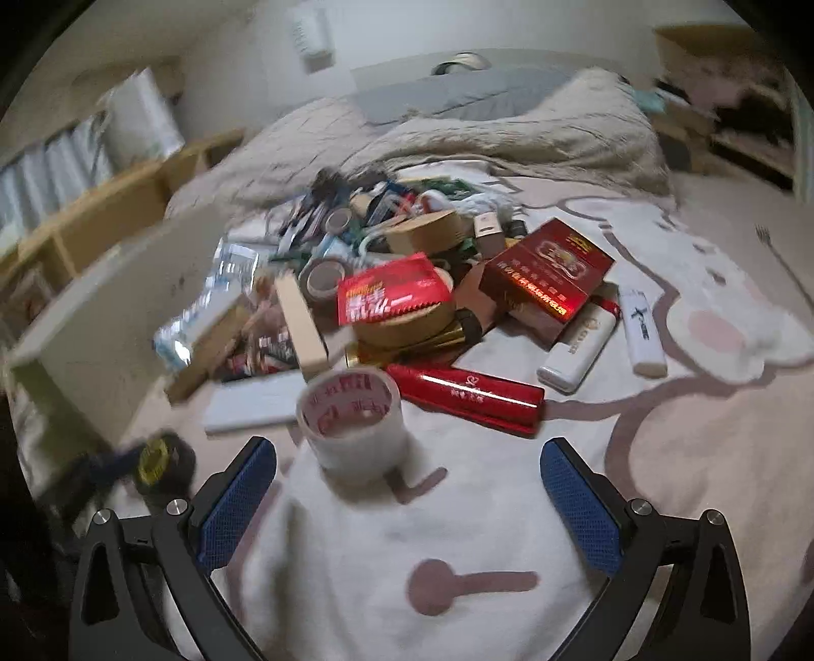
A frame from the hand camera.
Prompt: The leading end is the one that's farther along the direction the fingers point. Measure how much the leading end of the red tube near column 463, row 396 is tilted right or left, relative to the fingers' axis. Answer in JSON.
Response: {"direction": "left", "degrees": 57}

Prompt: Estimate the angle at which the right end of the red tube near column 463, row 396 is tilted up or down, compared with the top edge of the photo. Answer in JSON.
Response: {"direction": "down", "degrees": 15}

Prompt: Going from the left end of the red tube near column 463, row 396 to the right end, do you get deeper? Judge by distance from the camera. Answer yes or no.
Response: No

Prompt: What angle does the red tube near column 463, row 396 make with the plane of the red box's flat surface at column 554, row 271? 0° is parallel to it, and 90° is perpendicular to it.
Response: 22 degrees

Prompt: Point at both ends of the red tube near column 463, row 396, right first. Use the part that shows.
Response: column 543, row 417 and column 383, row 374

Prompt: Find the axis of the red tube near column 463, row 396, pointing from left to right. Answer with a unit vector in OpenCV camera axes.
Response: [0.84, 0.15, -0.53]

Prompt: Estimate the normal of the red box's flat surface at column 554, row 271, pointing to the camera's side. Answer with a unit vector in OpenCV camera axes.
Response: [0.03, -0.56, -0.83]

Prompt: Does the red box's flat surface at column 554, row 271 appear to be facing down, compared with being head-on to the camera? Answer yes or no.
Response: No

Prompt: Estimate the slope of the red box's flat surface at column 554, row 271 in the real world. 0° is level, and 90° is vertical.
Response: 26 degrees

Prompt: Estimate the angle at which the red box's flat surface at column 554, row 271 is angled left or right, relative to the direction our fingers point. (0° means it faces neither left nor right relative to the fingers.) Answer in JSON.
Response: {"direction": "right", "degrees": 3}

